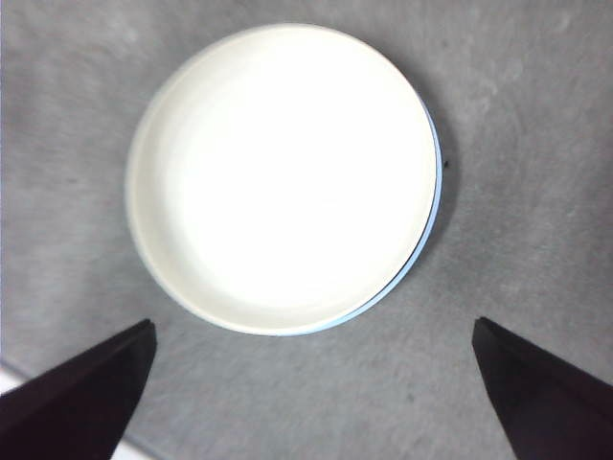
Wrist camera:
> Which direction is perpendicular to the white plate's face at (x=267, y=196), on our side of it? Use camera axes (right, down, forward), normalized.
x=-0.20, y=-0.13, z=-0.97
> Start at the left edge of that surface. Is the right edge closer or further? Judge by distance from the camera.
closer
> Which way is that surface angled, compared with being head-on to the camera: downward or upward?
up
